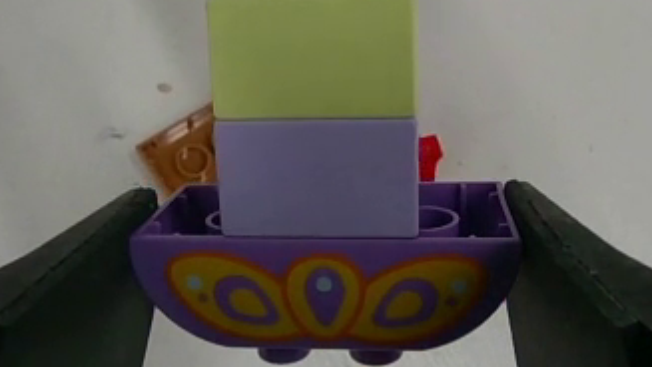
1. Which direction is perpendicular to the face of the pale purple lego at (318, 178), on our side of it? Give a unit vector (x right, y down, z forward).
(-0.13, 0.31, -0.94)
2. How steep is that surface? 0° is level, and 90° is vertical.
38°
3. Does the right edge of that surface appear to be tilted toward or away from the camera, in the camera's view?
toward the camera
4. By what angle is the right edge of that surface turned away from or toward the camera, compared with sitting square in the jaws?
5° toward the camera
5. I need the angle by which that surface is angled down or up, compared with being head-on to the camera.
18° down
